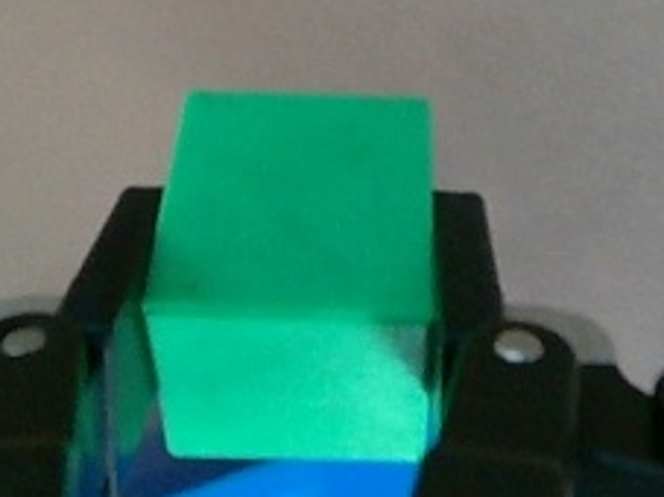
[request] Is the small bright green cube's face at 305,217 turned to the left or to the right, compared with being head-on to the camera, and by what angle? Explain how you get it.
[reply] Normal (right, down, forward): (-0.04, -0.63, -0.78)
Result: To the left by 4 degrees
